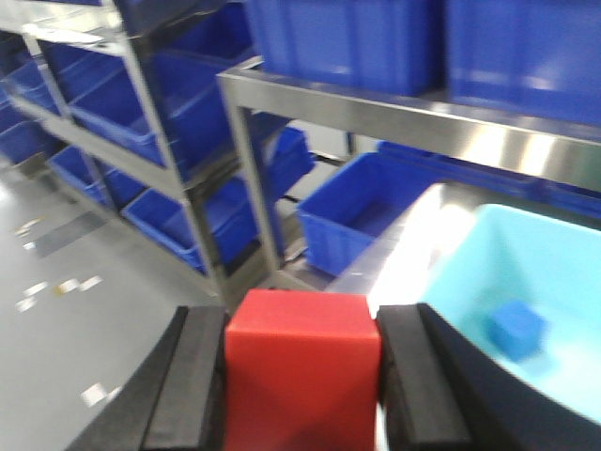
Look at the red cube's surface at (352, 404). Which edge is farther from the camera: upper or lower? lower
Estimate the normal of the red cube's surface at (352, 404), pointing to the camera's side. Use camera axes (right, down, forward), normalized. x=-0.01, y=0.39, z=-0.92
